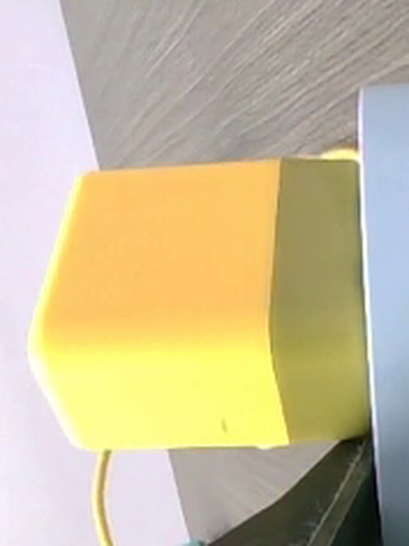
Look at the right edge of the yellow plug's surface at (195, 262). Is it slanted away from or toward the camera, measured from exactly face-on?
toward the camera
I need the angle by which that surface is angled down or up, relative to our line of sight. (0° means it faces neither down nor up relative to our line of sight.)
up by 43°
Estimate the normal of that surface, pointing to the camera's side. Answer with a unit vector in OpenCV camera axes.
[-0.24, -0.66, -0.71]
